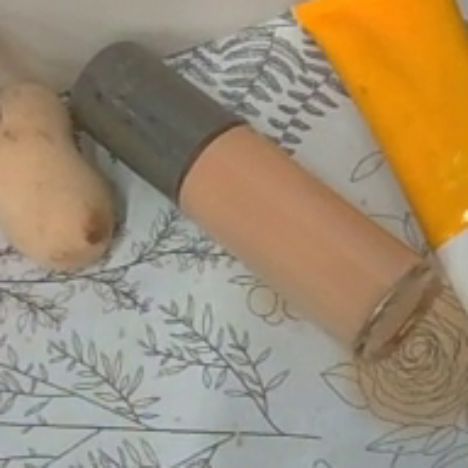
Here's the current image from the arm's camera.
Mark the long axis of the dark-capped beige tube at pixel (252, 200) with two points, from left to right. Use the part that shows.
(87, 65) and (409, 327)
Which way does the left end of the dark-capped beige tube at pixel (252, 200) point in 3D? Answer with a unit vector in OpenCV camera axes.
x=-0.72, y=-0.59, z=0.37
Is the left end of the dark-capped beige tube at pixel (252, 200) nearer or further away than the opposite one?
Further away.
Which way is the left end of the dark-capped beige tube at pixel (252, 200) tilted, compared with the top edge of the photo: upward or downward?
Up.
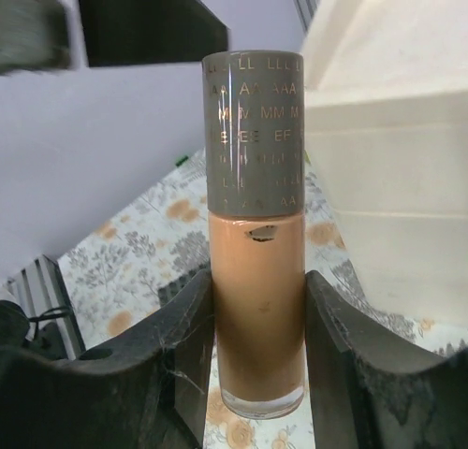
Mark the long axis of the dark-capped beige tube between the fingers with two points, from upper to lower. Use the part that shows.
(257, 51) and (256, 418)
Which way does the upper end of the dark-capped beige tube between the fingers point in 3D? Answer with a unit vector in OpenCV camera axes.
x=-0.01, y=-0.97, z=-0.24
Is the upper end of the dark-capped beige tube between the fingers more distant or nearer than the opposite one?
Nearer.
